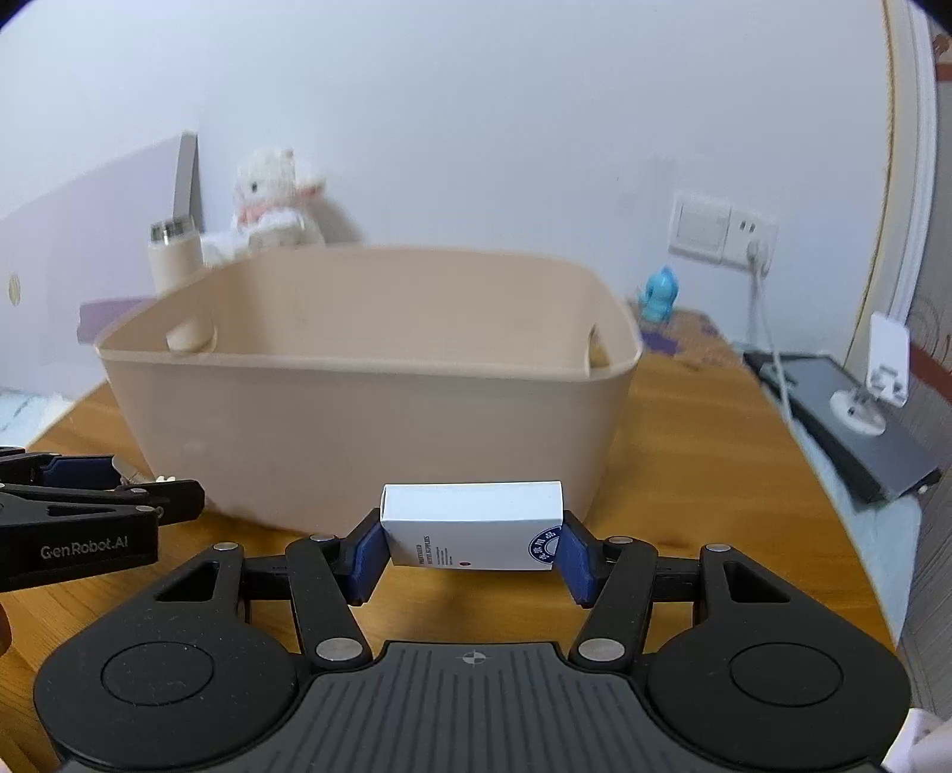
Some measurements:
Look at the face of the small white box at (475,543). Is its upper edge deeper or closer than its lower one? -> Closer
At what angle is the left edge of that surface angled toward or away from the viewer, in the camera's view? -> 2° away
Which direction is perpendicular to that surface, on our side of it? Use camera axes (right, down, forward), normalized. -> (-0.02, 0.40, -0.92)
